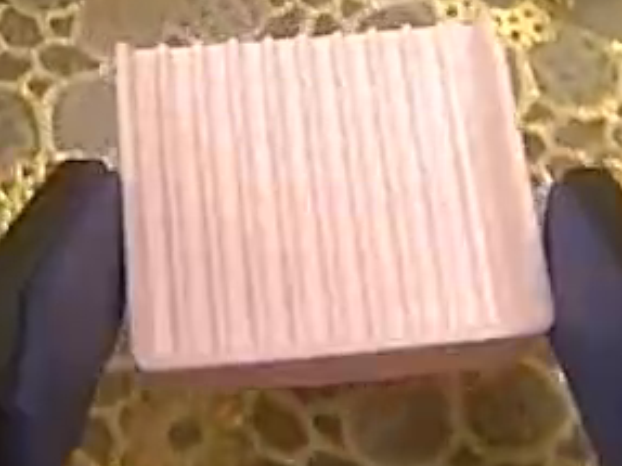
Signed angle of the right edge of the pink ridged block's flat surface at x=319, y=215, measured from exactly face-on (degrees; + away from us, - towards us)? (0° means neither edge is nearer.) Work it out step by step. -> Normal (right, down, forward): [-0.01, -0.45, -0.89]
Result: 0
